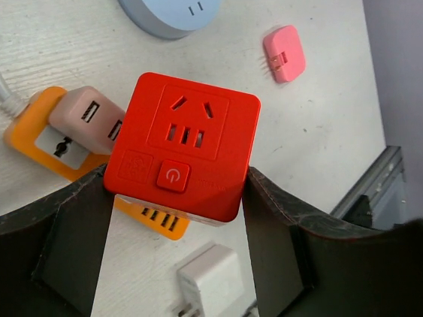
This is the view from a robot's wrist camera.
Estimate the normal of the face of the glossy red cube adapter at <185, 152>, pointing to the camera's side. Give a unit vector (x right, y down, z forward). x=0.06, y=-0.24, z=-0.97
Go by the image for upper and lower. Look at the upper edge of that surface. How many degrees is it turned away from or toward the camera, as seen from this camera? 15° away
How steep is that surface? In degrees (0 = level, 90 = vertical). 42°
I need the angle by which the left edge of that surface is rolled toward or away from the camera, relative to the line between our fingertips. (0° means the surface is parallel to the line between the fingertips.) 0°
